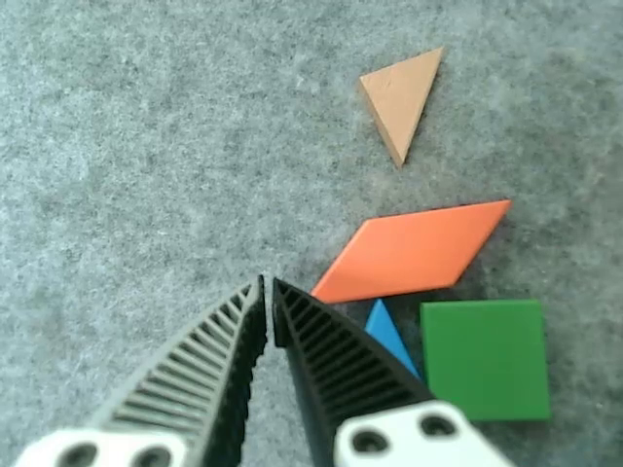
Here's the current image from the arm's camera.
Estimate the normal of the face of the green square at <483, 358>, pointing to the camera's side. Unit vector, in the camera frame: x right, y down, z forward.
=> (-0.06, -0.18, -0.98)
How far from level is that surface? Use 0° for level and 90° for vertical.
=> 1 degree
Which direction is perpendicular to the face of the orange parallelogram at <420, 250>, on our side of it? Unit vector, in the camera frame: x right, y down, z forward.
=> (-0.08, -0.24, -0.97)
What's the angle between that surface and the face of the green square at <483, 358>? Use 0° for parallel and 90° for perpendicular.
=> 4 degrees
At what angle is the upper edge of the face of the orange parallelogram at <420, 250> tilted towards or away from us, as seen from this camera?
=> 12 degrees away from us
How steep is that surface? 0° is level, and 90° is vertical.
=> 4 degrees
